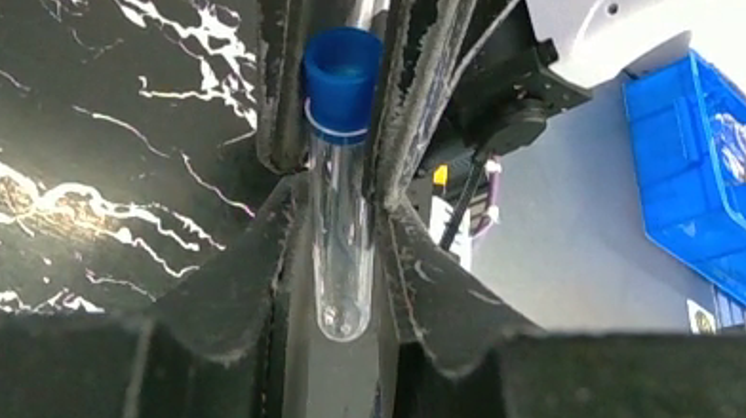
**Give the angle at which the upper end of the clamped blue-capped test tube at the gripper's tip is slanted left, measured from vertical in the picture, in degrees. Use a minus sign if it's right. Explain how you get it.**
Ends: upper (339, 27); lower (343, 341)
Result: 1

